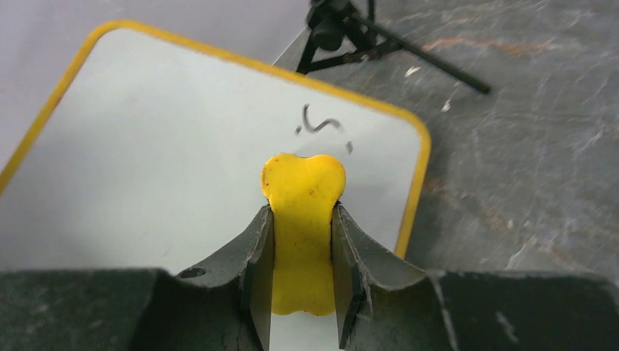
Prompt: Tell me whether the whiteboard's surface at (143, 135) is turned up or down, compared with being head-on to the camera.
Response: up

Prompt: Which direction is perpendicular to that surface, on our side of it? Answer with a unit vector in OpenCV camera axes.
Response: (-0.04, -0.16, -0.99)

